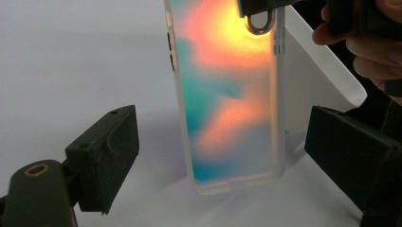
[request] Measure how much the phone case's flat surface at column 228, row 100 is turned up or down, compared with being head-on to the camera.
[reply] 11° down
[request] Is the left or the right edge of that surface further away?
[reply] Right
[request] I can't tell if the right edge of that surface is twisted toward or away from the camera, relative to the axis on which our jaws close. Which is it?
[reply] Away
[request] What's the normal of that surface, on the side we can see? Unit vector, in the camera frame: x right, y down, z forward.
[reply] [0.15, 0.24, -0.96]
